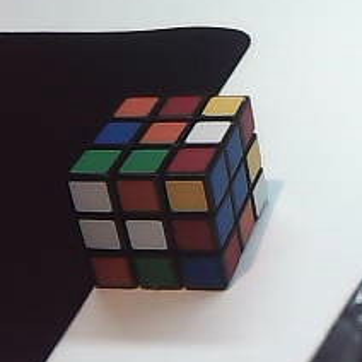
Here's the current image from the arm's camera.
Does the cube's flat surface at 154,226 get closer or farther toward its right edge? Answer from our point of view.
closer
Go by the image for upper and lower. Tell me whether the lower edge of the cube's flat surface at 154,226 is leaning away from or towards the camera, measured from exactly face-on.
away from the camera
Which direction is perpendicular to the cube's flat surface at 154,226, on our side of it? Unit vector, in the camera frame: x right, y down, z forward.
(-0.33, 0.61, -0.72)
